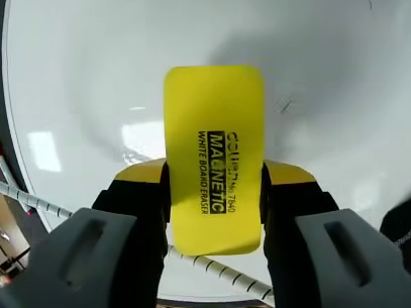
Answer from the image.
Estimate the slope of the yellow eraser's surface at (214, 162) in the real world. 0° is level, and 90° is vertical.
8 deg
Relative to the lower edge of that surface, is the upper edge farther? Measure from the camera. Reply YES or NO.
NO
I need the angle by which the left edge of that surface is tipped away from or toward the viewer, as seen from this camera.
1 deg away from the viewer
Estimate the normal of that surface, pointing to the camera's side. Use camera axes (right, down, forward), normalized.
(-0.06, 0.23, -0.97)
